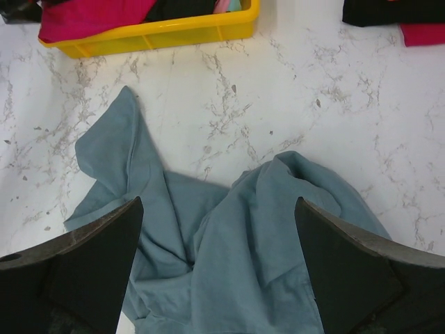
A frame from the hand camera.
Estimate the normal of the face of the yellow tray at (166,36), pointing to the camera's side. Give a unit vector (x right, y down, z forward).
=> (0.01, 1.00, -0.09)
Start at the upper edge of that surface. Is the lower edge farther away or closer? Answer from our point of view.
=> farther away
